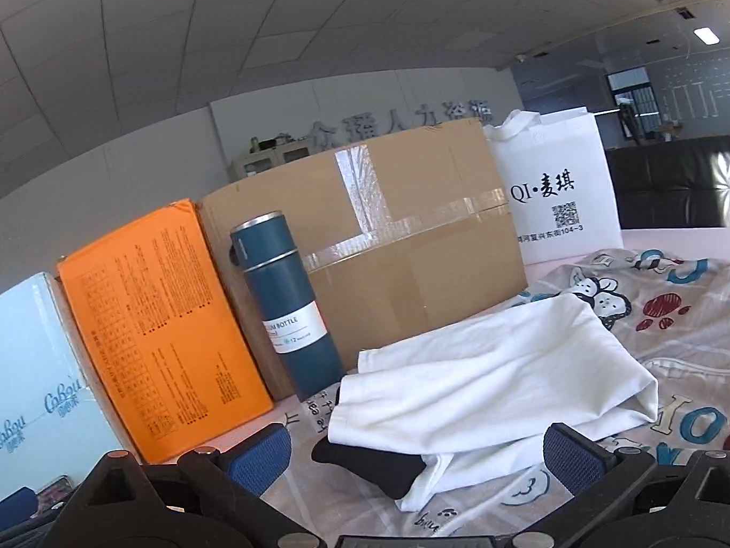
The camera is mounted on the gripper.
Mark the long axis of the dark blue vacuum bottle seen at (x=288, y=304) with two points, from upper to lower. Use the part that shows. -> (x=256, y=217) and (x=324, y=390)
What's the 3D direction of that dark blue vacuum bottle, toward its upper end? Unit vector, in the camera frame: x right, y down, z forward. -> (-0.32, -0.94, -0.15)
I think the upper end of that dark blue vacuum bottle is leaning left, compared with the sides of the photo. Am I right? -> Yep.
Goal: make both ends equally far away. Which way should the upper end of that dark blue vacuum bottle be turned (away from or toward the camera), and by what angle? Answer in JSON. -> {"turn": "away", "degrees": 9}
